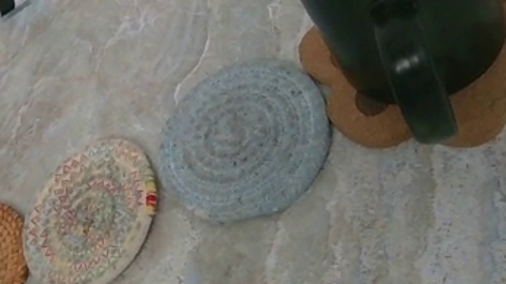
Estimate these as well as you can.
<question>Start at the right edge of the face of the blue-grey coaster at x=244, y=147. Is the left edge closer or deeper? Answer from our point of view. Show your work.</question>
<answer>Normal (right, down, forward): x=-0.41, y=-0.47, z=-0.78
Result: Deeper.</answer>
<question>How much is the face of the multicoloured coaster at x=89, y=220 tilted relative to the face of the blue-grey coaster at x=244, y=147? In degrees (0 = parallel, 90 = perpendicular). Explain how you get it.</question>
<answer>Normal (right, down, forward): x=-0.40, y=-0.49, z=-0.77
Other normal: x=-0.41, y=-0.47, z=-0.78
Result: 1°.</answer>
